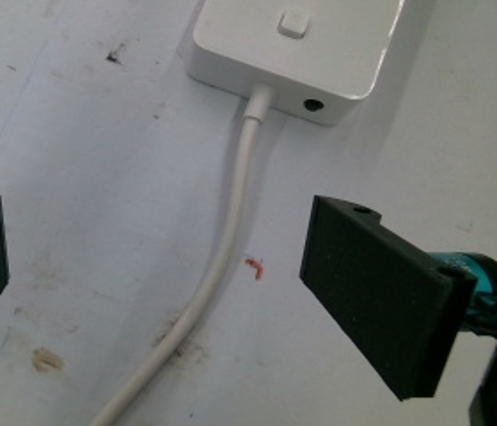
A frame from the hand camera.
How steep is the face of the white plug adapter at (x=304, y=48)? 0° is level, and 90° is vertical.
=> 1°
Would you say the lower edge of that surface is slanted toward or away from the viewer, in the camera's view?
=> toward
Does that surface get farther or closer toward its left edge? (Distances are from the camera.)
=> closer
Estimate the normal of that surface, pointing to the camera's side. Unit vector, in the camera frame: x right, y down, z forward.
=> [0.23, -0.18, -0.95]
